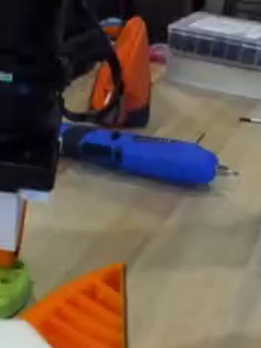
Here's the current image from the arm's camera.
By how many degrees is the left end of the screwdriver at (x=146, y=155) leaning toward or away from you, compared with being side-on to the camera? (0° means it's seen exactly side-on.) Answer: 15 deg away from me
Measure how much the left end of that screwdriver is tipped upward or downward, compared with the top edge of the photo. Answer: 12 deg upward
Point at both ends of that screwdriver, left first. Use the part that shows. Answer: (x=59, y=136) and (x=234, y=173)
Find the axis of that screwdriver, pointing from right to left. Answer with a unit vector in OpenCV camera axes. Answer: [-0.94, -0.21, 0.27]
